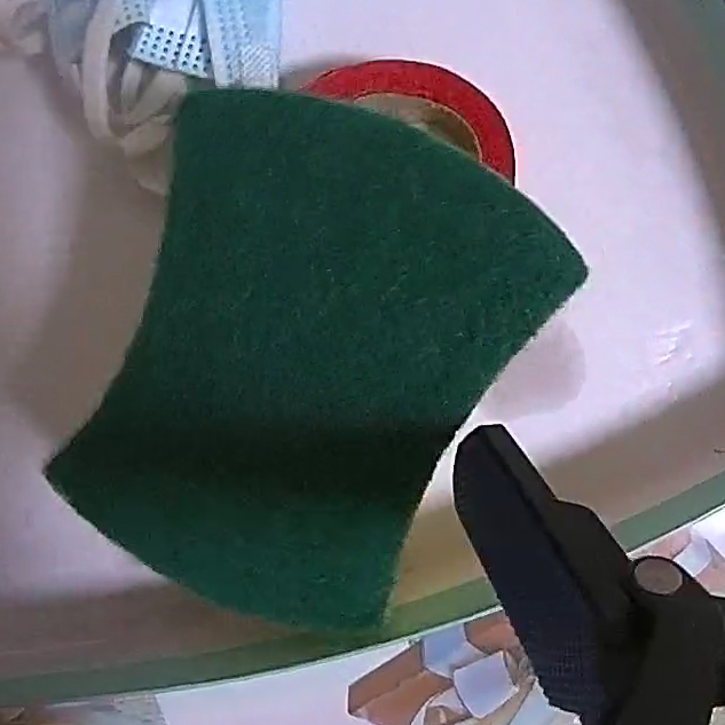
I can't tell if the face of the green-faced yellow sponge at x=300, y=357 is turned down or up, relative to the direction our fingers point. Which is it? Up
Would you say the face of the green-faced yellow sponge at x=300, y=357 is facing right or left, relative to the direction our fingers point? Left
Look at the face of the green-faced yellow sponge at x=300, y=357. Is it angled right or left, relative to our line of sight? Left
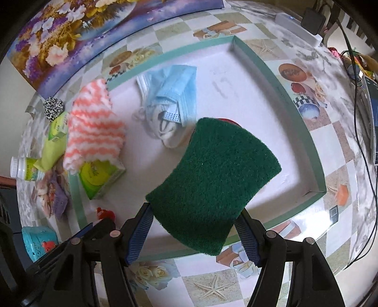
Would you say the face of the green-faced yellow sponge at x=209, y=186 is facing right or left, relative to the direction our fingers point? Left
